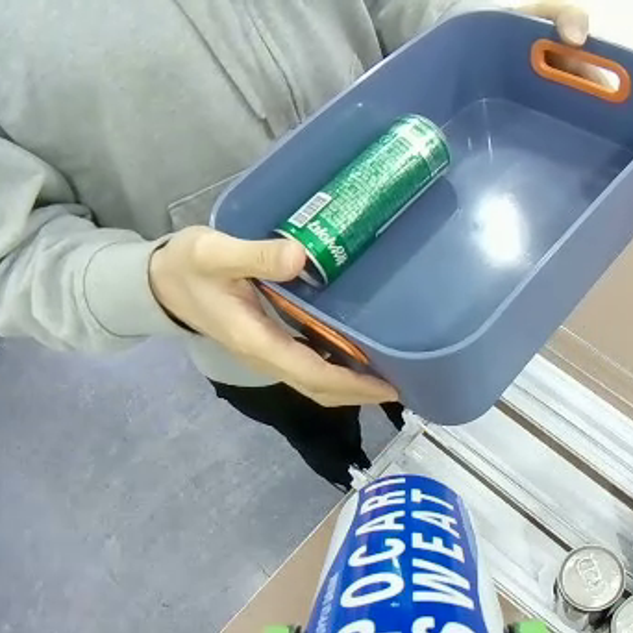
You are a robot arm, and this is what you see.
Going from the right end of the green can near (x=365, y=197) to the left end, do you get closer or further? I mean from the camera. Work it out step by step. Ends: left (x=294, y=269); right (x=438, y=127)
Axis, right to left (right, down, forward): (-0.66, 0.72, -0.21)
Result: Closer
